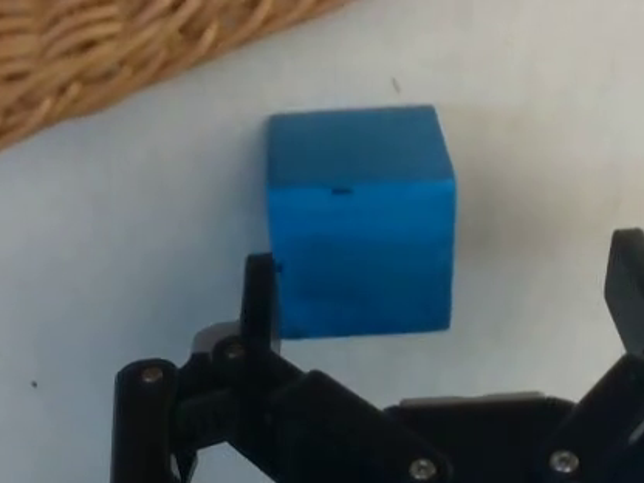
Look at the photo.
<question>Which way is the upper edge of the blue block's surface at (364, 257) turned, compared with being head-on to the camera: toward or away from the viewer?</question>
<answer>Toward the viewer.</answer>
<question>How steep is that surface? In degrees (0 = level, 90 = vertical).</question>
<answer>1 degree.</answer>
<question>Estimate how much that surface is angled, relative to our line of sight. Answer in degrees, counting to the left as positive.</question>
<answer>-2</answer>
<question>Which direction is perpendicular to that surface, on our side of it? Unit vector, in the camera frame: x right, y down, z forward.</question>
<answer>(0.00, 0.50, -0.86)</answer>
